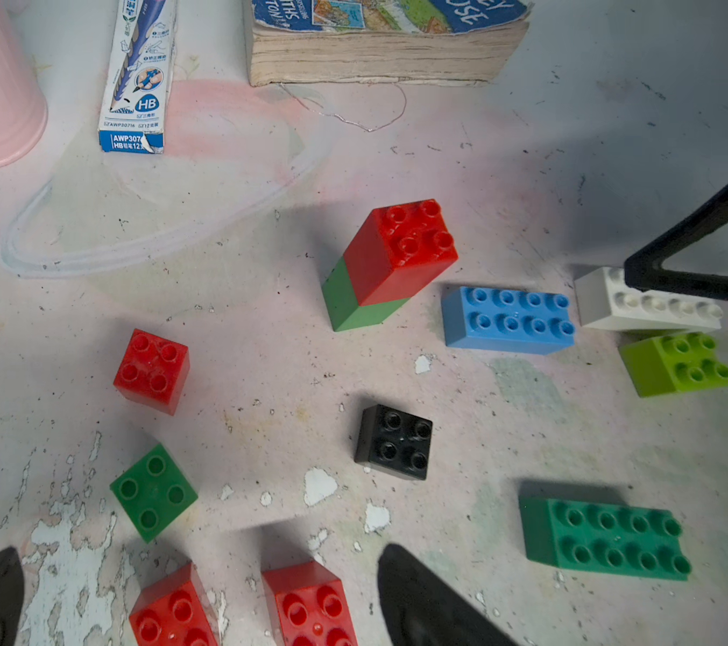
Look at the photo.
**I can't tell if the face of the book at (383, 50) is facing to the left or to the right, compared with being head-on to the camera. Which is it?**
to the right

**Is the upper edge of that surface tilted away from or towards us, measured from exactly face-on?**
towards us

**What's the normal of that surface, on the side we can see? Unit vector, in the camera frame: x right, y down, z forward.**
x=0.15, y=0.92, z=-0.37

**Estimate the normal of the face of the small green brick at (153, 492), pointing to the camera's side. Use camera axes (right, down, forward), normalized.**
x=0.36, y=-0.33, z=-0.87

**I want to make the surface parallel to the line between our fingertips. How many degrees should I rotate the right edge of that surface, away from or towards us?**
turn it 2° away from us

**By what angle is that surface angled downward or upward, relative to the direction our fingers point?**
43° upward

